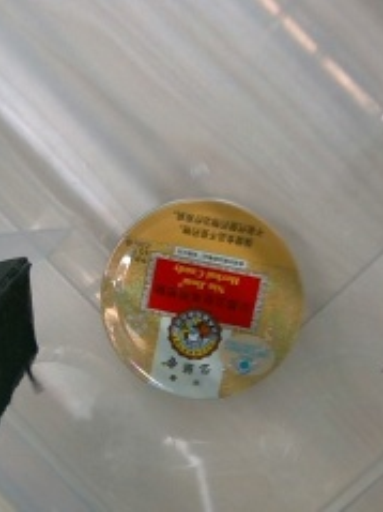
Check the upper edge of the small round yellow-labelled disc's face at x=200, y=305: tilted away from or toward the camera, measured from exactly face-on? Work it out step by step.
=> Normal (right, down, forward): [-0.07, 0.09, -0.99]
Result: toward
